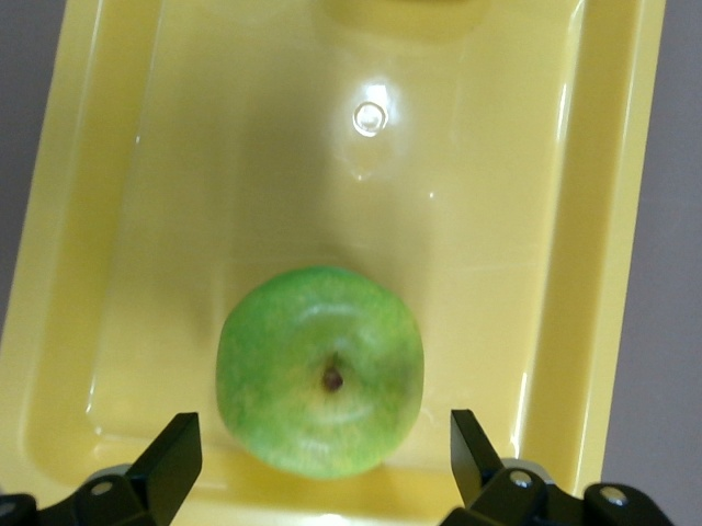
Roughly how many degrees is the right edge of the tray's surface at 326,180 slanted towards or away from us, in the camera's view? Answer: 5° away
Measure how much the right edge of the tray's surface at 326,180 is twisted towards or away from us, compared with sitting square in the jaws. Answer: 8° away
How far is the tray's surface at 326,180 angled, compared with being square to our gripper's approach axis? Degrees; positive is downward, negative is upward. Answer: -8
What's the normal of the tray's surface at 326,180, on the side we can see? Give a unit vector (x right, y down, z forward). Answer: (0.14, -0.02, -0.99)
